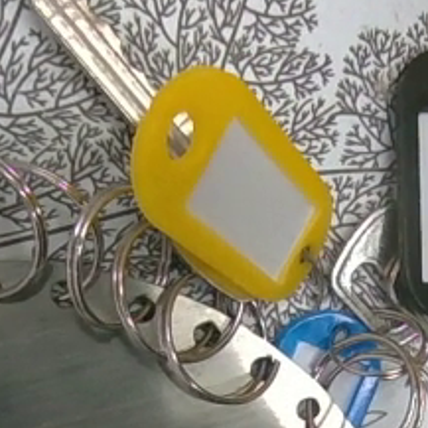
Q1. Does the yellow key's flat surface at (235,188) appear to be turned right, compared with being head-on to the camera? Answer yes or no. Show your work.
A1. Normal (right, down, forward): [0.70, 0.34, -0.62]
Result: yes

